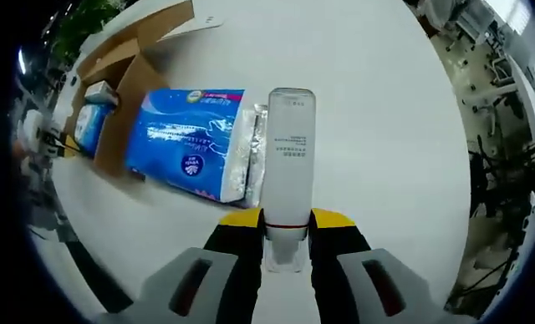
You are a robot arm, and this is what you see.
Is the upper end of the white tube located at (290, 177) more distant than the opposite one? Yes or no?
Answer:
no
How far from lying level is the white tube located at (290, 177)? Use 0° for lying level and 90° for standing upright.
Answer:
16°
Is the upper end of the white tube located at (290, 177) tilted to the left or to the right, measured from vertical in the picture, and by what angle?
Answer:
4° right
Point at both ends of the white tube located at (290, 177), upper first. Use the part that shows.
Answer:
(294, 88) and (283, 266)
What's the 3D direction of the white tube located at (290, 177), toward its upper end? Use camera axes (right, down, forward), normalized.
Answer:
[0.05, -0.99, -0.10]
